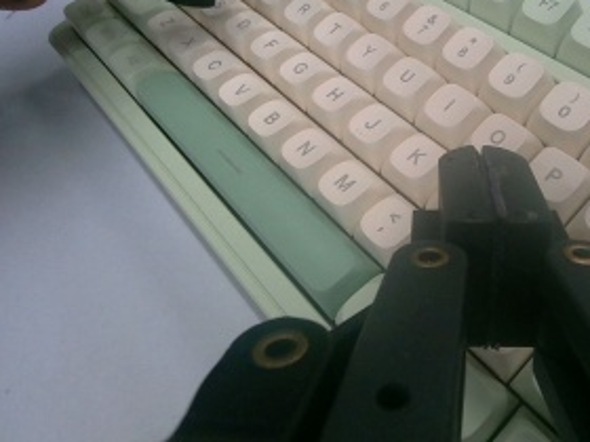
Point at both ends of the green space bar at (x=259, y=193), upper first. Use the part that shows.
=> (x=148, y=75) and (x=355, y=294)
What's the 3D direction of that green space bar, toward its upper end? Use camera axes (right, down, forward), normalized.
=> (-0.55, -0.59, 0.59)
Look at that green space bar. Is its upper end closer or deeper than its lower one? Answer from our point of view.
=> Deeper.
